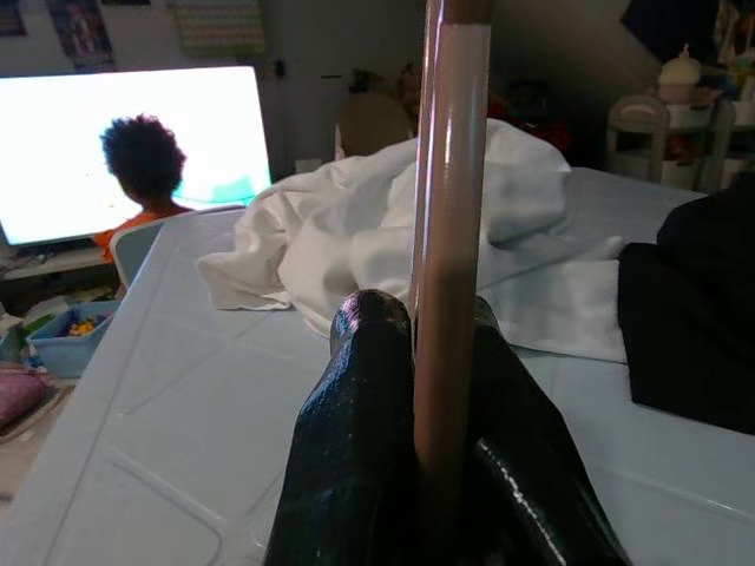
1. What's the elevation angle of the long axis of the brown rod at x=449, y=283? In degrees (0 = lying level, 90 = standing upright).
66 degrees.
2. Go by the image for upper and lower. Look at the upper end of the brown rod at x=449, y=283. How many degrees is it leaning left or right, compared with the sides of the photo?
3 degrees right.
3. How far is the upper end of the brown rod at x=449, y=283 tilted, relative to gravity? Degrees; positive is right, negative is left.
3
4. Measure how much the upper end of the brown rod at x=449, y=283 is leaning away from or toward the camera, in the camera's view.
1 degree away.
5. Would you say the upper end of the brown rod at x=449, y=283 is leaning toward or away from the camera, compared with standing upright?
Away.
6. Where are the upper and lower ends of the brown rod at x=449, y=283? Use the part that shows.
x=465, y=0 and x=431, y=565
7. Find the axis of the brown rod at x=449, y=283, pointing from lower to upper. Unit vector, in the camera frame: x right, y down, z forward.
[0.06, -1.00, 0.01]
